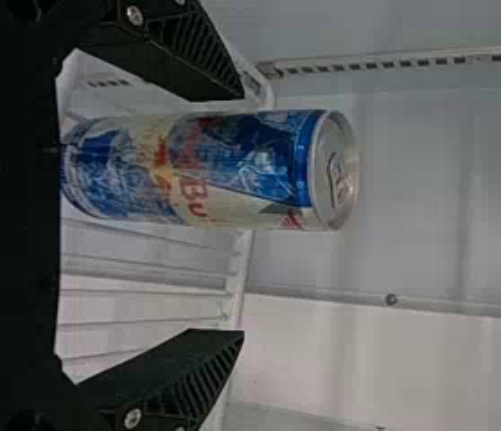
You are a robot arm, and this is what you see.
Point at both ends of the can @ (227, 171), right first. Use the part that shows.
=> (358, 169) and (60, 172)
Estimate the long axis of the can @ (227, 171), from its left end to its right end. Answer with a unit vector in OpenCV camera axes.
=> [0.85, 0.02, -0.53]
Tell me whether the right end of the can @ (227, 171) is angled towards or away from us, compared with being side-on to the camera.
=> Towards.
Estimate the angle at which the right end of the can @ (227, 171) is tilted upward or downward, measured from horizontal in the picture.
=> 1 deg up.
